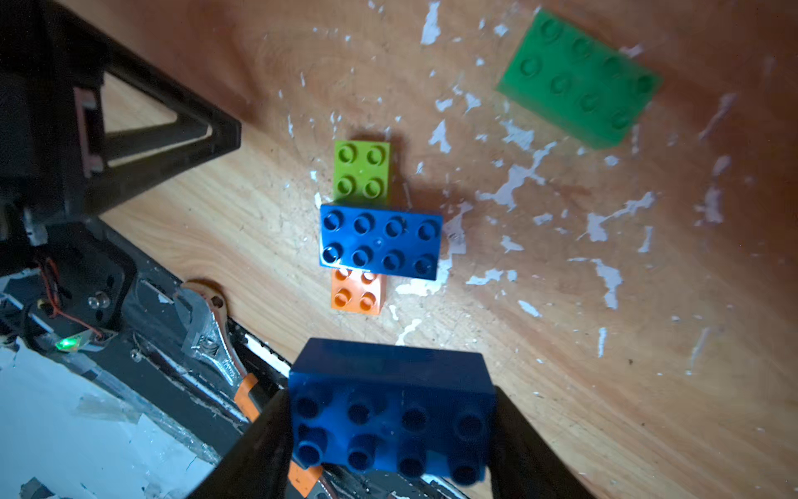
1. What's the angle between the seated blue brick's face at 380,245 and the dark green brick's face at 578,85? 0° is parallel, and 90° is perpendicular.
2 degrees.
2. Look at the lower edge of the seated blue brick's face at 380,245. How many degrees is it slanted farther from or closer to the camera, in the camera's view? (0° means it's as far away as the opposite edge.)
Farther from the camera by 10 degrees.
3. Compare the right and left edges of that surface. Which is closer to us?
The right edge.
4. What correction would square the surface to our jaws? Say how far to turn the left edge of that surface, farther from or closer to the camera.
Turn it closer to the camera by 10 degrees.
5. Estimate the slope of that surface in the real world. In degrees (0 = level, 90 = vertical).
2 degrees.
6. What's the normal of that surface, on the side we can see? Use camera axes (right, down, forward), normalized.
x=-0.16, y=0.19, z=-0.97
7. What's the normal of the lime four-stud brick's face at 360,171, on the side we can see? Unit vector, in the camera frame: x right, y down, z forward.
x=-0.12, y=0.22, z=-0.97
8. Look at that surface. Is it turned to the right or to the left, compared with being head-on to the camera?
To the left.
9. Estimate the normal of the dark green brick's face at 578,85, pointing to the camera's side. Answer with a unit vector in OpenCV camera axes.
x=-0.14, y=0.22, z=-0.97
